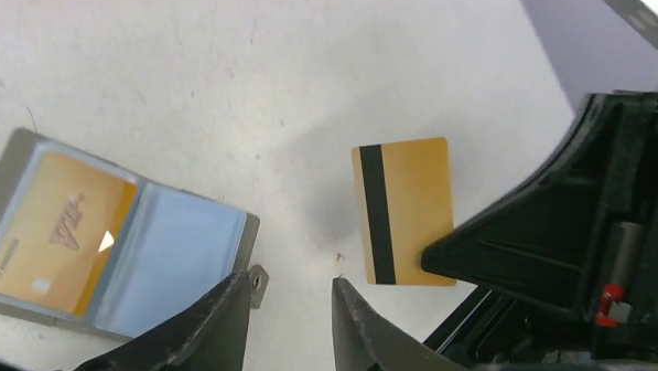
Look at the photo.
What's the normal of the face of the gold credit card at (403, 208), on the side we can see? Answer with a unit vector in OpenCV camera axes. x=-0.17, y=0.24, z=-0.96
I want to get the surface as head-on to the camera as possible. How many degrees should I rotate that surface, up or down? Turn it 17 deg up
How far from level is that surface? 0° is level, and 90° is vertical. 51 deg
